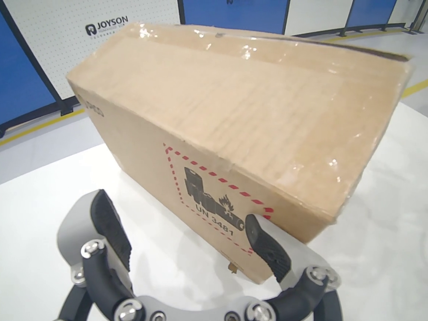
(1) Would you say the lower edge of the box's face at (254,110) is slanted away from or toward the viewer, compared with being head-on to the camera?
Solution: Toward the viewer.
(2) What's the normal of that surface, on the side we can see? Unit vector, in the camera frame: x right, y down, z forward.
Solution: (-0.15, -0.57, -0.81)
